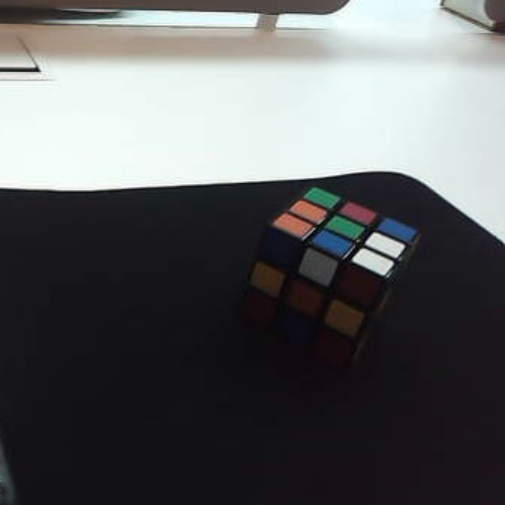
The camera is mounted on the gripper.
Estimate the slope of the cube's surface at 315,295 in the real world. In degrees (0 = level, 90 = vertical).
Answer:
90°
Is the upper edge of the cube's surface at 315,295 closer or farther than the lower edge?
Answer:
closer
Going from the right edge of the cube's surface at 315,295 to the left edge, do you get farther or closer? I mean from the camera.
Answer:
farther
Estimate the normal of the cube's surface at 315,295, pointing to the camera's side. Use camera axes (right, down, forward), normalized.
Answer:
(-0.42, 0.40, -0.81)
